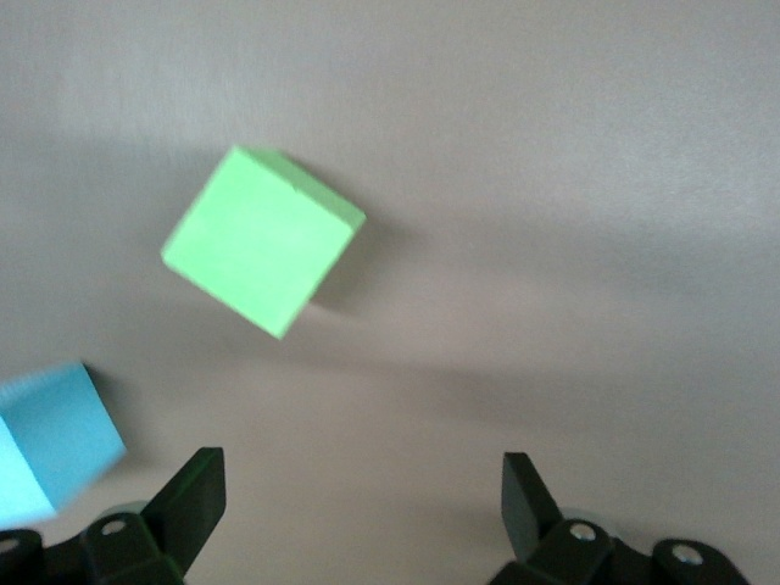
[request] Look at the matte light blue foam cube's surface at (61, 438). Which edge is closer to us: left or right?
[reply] left
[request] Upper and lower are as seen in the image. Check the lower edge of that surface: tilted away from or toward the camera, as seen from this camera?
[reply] toward
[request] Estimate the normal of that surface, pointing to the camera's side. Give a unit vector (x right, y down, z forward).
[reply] x=0.95, y=-0.29, z=-0.14
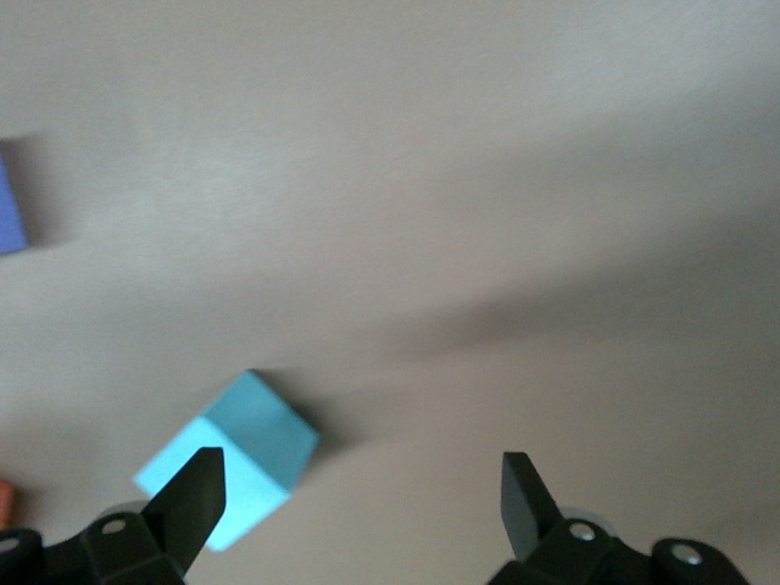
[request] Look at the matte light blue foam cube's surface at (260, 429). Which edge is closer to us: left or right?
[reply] left
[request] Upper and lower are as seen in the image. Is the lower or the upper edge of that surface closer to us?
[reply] lower
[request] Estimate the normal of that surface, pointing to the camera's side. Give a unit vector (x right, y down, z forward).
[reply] x=0.71, y=-0.66, z=-0.25
